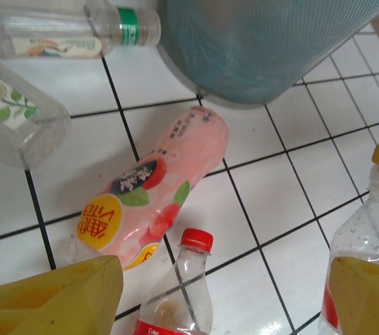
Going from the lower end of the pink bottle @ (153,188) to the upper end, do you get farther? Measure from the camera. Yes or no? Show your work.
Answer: Ends: upper (217,114); lower (80,274)
Axis, lower to upper (right, down, forward): x=0.56, y=-0.70, z=0.44
Result: Yes
